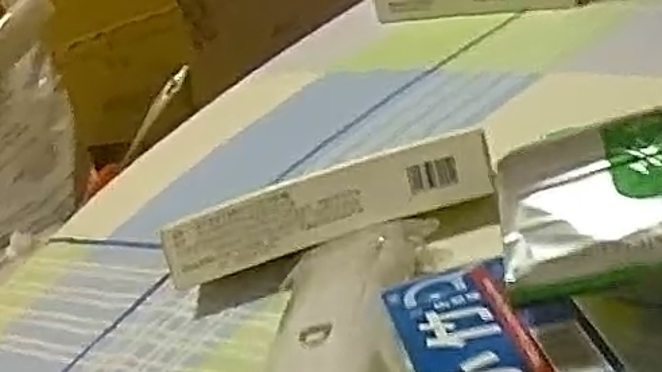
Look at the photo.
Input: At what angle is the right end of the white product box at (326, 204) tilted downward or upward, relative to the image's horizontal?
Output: 18° upward
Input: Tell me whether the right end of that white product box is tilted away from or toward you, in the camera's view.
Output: toward me
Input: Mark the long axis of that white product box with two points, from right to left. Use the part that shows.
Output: (489, 157) and (166, 262)
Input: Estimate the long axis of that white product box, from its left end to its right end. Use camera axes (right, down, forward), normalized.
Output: [0.95, -0.27, -0.15]
